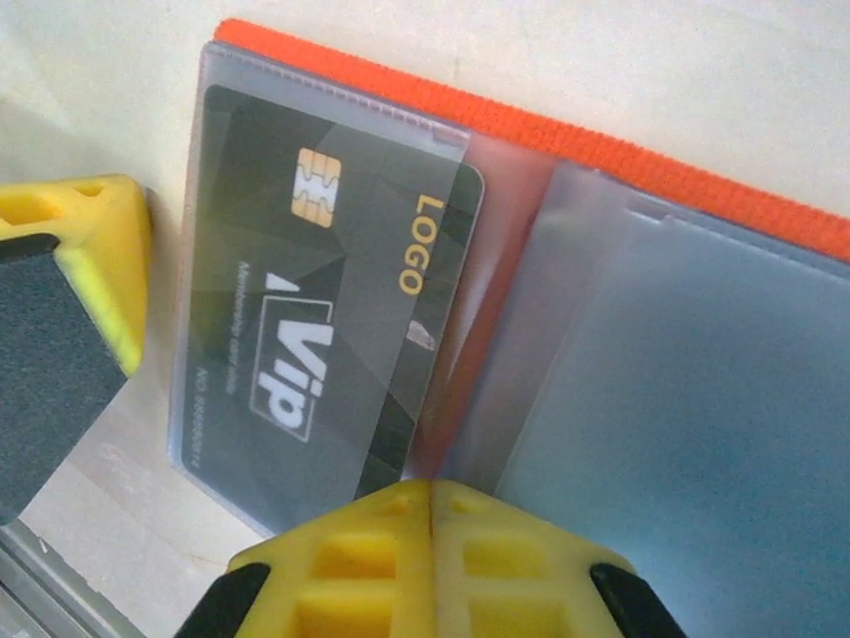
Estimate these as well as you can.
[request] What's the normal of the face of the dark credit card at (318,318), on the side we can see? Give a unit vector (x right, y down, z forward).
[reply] [-0.44, 0.26, -0.86]
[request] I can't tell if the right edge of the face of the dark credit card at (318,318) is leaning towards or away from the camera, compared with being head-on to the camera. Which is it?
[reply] towards
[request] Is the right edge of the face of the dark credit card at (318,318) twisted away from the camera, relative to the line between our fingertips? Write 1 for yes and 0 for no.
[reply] 0
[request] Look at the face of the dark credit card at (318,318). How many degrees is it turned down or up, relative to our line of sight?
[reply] 19 deg down
